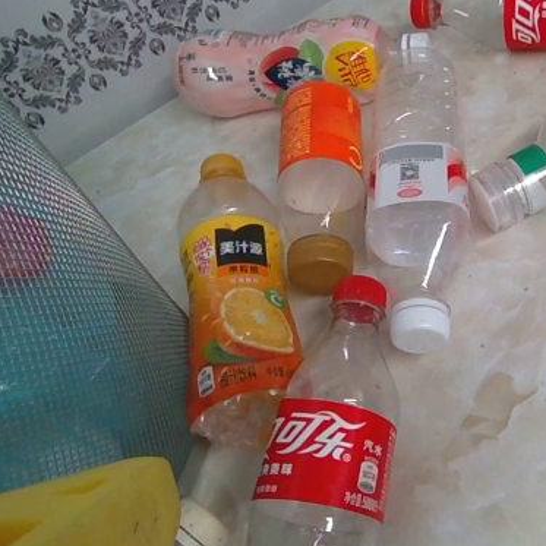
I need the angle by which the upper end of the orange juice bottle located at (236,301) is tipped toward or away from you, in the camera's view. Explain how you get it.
Ends: upper (224,154); lower (250,449)
Axis, lower to upper (right, down, forward): [-0.10, -0.76, 0.64]
Result: 40 degrees away

